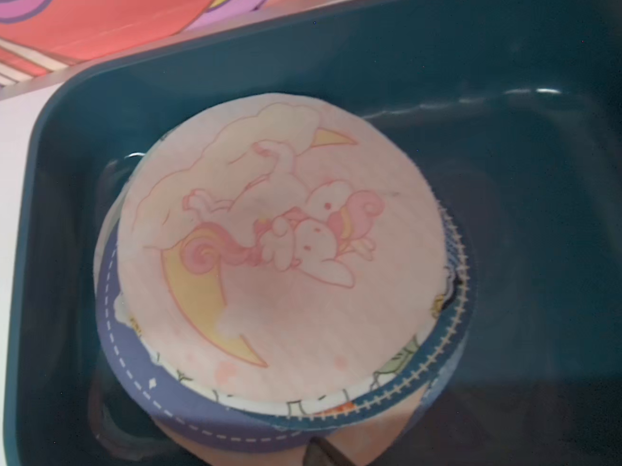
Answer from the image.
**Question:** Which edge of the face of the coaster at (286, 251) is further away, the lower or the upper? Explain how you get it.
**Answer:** Normal (right, down, forward): (0.18, -0.36, -0.92)
Result: Upper.

